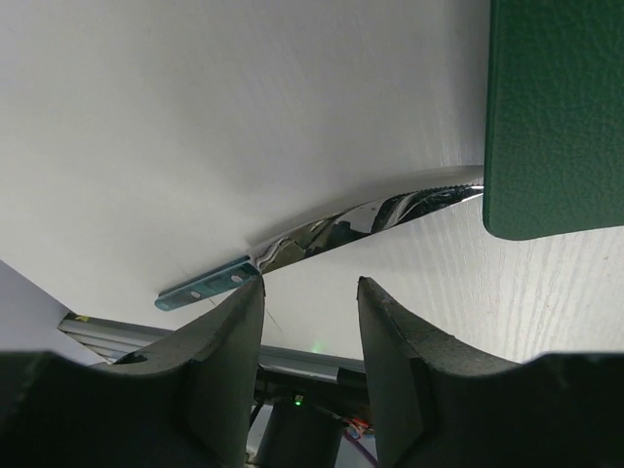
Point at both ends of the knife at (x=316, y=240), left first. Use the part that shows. (x=155, y=305) and (x=477, y=175)
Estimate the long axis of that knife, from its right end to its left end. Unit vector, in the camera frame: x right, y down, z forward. x=-0.68, y=0.29, z=0.67
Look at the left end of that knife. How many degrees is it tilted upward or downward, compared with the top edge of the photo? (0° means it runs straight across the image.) Downward by 22°.
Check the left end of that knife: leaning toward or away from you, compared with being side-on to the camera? Away from me.
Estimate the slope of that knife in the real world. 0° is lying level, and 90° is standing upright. 1°.
